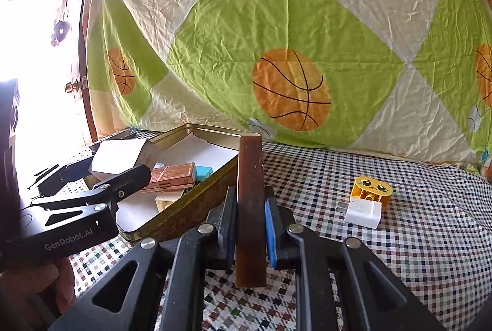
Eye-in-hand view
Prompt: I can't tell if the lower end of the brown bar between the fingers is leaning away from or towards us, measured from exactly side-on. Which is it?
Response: towards

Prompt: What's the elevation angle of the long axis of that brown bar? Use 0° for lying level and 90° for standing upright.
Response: 25°

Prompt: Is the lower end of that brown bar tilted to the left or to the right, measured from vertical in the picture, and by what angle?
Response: 0°

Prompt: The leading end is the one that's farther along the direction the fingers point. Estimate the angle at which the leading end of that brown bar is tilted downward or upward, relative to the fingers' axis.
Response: up by 34°

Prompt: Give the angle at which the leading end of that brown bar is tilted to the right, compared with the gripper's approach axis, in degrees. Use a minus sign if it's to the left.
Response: 0

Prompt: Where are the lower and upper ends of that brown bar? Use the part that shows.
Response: x=251, y=287 and x=250, y=136

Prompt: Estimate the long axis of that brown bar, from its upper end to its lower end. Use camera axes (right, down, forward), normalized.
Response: (-0.01, 0.83, -0.56)

